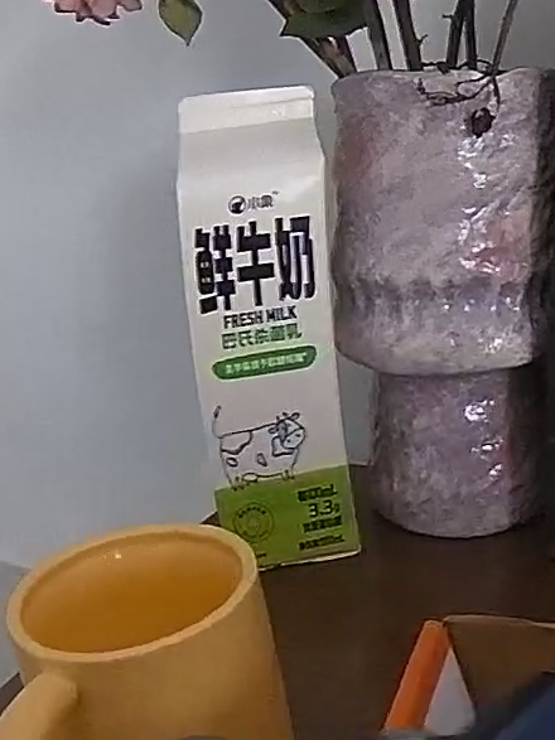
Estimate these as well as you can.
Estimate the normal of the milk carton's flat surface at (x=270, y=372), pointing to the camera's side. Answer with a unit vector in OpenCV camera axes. [0.07, 0.23, -0.97]
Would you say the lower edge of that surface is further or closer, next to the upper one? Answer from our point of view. Further.
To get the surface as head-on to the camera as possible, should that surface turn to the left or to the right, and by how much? Turn it 4° to the left.
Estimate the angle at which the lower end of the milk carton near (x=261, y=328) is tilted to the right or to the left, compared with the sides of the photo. 5° to the right.
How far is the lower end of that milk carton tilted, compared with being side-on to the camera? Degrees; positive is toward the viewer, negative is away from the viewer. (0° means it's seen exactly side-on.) -11
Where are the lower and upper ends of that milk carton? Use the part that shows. (x=292, y=565) and (x=252, y=90)
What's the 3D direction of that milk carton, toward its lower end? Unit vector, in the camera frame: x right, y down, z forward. [0.11, 0.97, 0.22]
